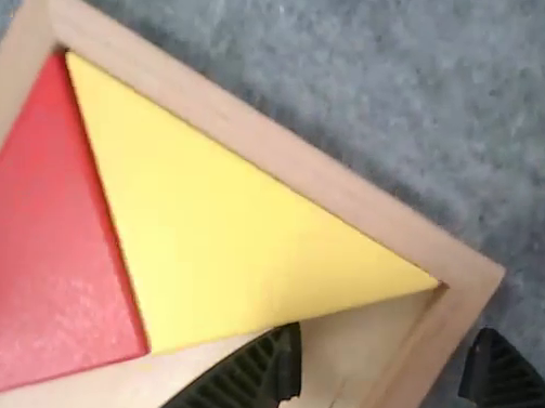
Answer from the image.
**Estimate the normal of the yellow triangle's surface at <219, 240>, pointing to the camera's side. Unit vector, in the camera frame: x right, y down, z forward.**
x=-0.10, y=0.08, z=-0.99

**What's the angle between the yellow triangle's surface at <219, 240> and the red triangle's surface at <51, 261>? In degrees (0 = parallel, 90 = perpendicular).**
2°

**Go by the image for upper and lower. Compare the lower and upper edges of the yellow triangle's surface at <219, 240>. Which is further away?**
Lower

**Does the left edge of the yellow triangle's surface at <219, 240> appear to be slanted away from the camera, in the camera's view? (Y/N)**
Y

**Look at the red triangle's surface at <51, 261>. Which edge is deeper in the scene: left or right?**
Left

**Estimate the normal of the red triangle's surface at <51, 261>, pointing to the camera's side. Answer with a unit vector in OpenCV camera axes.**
x=-0.11, y=0.05, z=-0.99

